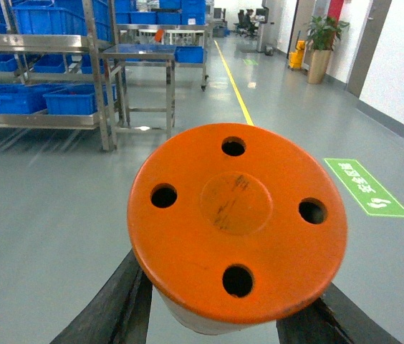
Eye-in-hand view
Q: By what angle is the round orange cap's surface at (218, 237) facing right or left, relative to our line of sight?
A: Right by 6°.
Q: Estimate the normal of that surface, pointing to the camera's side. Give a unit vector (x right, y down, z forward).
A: [0.05, -0.13, -0.99]
